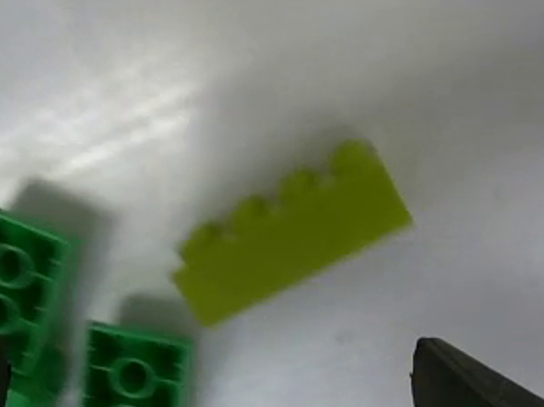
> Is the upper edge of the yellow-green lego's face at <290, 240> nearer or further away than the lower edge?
Nearer.
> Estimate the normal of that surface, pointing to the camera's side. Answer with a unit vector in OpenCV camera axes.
(-0.11, 0.16, -0.98)
